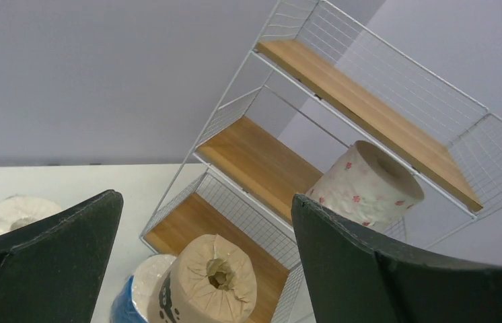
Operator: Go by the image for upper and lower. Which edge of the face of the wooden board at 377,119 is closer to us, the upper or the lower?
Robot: Lower.
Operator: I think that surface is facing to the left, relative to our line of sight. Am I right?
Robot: No.
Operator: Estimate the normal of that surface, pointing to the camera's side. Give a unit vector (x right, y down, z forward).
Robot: [0.50, -0.68, -0.53]
